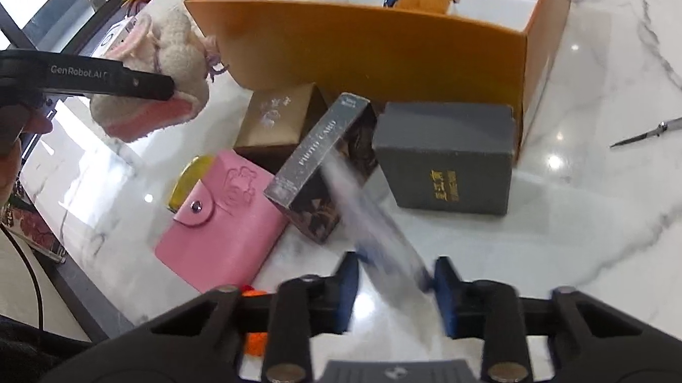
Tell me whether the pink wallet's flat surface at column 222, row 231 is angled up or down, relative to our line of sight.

Up.

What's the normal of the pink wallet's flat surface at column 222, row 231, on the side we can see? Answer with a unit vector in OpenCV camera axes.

x=-0.06, y=-0.39, z=-0.92

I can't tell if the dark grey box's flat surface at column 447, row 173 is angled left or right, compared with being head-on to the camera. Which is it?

Left.

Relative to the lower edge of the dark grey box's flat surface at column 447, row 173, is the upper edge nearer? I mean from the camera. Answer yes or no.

Yes.

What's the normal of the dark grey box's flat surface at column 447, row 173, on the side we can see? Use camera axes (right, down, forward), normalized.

x=-0.25, y=0.87, z=-0.42

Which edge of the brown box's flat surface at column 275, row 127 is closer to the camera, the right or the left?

The right edge.

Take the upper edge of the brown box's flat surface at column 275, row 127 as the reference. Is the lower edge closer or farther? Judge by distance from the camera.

Closer.

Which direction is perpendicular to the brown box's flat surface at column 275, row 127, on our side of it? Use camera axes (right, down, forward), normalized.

x=-0.29, y=-0.46, z=-0.84

